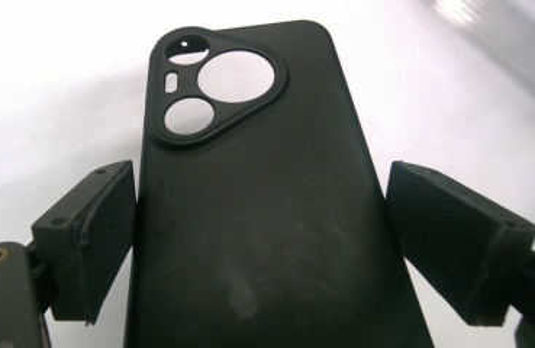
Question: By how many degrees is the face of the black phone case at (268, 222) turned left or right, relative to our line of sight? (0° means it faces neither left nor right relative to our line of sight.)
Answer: Right by 3 deg.

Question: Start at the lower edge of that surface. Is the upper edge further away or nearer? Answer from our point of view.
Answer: Further away.

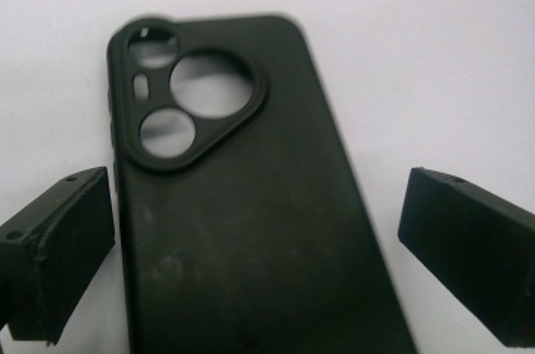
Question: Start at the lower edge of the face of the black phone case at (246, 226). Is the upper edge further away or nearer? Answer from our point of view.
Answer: Further away.

